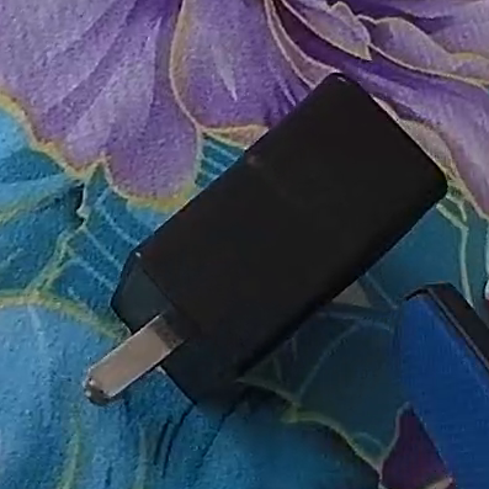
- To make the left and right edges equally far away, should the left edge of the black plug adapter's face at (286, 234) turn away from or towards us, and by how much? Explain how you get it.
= Normal (right, down, forward): (0.20, -0.29, -0.94)
Result: Turn it away from us by 15 degrees
